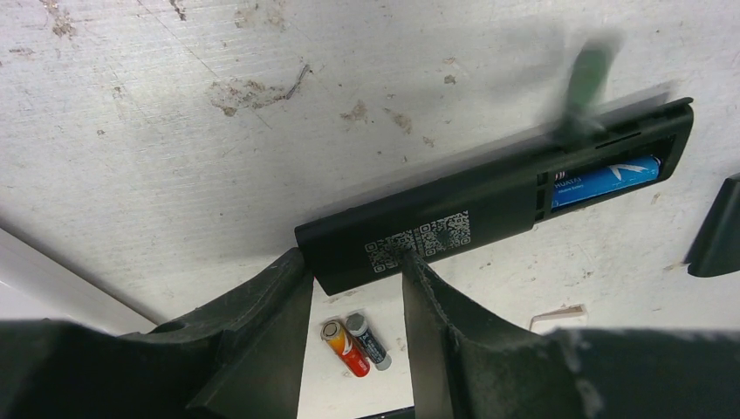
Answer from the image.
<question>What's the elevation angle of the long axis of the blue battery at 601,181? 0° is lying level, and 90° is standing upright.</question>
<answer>0°</answer>
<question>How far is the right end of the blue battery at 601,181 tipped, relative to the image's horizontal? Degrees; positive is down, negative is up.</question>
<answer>-16</answer>
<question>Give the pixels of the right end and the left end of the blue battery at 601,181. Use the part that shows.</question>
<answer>661,164 and 549,197</answer>
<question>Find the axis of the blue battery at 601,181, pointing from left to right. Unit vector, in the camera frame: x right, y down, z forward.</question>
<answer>(0.96, -0.28, 0.02)</answer>
